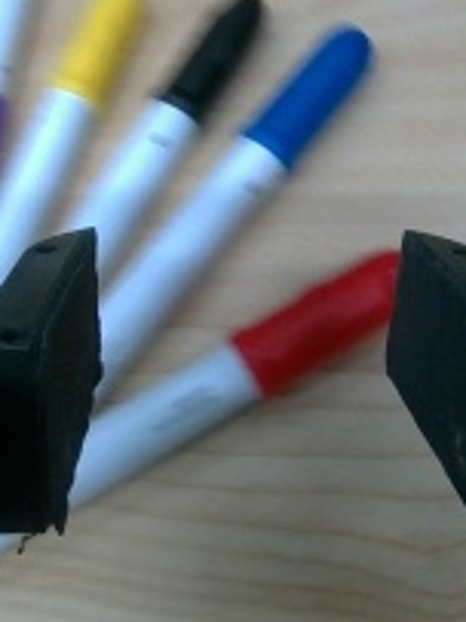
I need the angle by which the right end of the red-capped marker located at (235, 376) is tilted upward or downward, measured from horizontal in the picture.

up by 31 degrees

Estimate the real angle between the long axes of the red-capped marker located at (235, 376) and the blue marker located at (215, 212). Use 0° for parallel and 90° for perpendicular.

21 degrees

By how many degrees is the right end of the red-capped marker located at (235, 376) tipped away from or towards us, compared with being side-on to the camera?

away by 4 degrees

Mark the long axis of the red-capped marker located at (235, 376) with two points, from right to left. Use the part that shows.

(410, 271) and (58, 482)

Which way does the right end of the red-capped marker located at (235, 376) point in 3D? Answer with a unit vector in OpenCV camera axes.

(0.86, -0.51, 0.11)

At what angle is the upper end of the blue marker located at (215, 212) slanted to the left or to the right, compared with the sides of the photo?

right by 40 degrees

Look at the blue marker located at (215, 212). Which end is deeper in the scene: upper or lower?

upper

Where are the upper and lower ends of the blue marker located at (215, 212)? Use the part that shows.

(363, 34) and (73, 381)

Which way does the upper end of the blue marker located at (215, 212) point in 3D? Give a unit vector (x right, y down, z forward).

(0.61, -0.77, 0.17)

